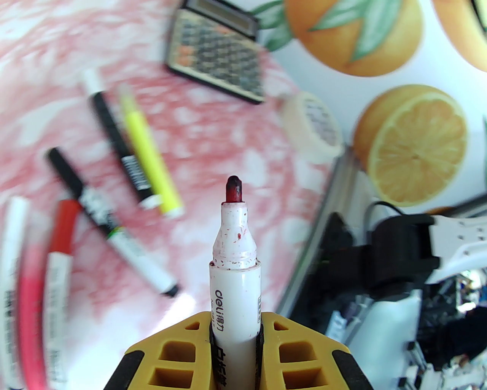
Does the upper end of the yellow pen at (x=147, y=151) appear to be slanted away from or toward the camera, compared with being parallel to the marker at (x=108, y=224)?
Away

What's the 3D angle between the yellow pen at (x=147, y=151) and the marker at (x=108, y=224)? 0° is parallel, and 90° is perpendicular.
18°

